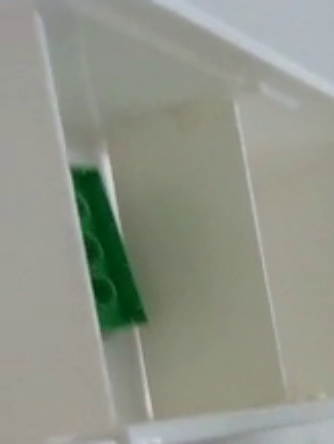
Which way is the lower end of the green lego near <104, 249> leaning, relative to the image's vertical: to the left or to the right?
right
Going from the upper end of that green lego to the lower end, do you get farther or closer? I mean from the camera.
closer
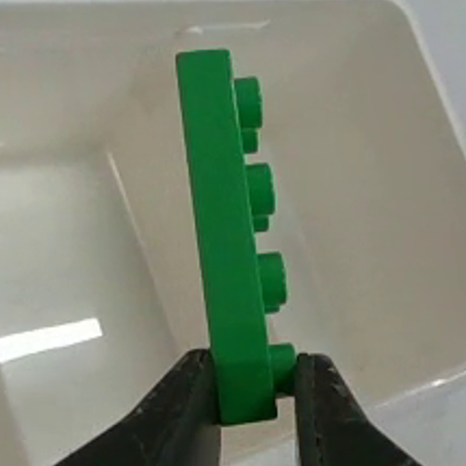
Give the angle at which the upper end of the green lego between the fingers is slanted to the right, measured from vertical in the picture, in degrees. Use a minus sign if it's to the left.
-6
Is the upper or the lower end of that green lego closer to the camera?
lower
